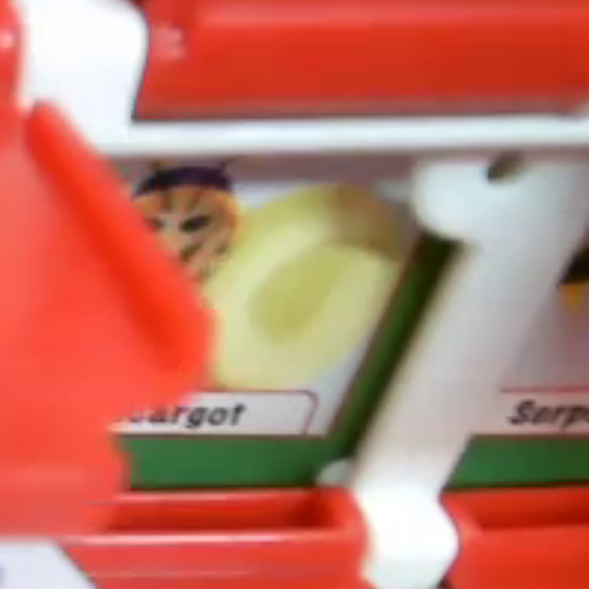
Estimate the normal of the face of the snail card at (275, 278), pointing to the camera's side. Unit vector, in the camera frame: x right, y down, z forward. x=0.31, y=0.59, z=-0.74
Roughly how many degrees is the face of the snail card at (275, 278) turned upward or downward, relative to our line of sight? 37 degrees downward
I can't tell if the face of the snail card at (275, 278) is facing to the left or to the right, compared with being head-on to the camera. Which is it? to the right
